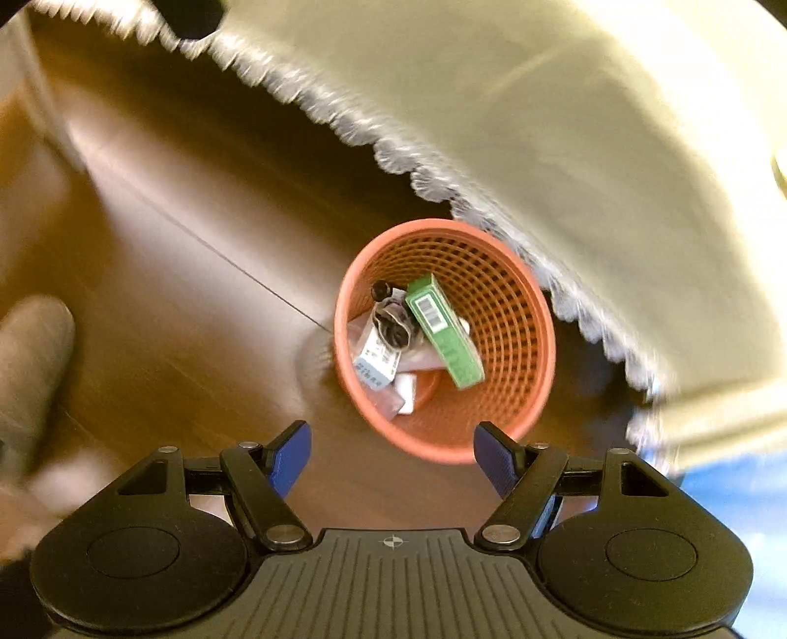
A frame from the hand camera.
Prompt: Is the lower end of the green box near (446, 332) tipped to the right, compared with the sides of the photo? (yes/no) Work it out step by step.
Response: Ends: lower (476, 384); upper (415, 280)
Result: yes

